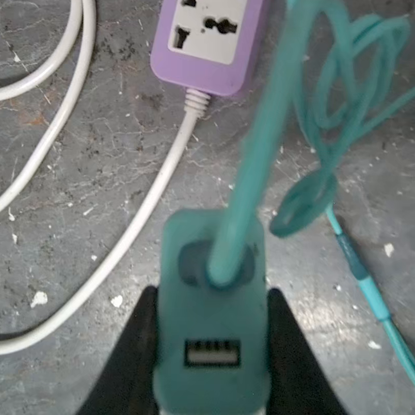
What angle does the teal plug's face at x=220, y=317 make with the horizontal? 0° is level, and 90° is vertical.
19°
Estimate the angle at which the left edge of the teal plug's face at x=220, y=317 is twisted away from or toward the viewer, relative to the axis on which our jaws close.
0°
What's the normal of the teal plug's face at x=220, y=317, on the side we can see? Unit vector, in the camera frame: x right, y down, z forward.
[-0.01, -0.01, -1.00]
